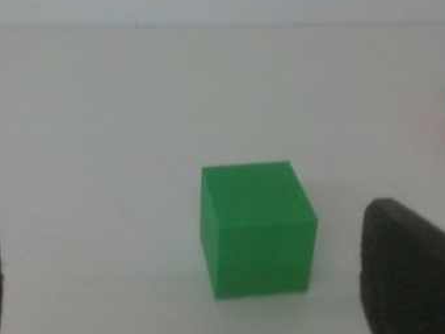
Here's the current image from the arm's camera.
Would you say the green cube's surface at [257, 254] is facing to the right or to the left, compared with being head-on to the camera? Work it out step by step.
Normal (right, down, forward): (0.14, 0.61, -0.78)
Result: to the right

